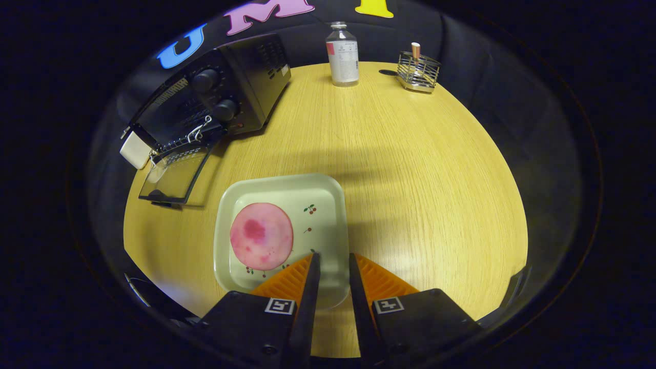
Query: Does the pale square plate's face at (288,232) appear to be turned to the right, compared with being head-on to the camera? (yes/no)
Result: No.
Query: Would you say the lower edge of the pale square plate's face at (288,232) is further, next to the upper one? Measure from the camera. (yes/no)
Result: No.
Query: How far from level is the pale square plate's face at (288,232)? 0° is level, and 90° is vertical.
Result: 2°.
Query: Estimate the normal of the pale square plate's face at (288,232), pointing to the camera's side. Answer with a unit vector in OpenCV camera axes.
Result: [-0.12, -0.44, -0.89]
